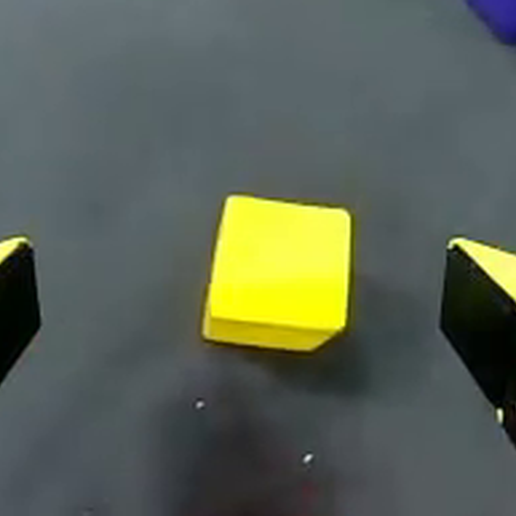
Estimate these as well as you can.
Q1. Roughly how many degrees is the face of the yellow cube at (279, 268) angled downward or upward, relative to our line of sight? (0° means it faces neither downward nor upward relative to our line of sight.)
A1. Upward by 18°

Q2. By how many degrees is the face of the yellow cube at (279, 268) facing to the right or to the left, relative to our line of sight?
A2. To the right by 10°

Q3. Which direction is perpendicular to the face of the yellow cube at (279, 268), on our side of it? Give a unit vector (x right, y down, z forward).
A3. (0.13, -0.32, -0.94)

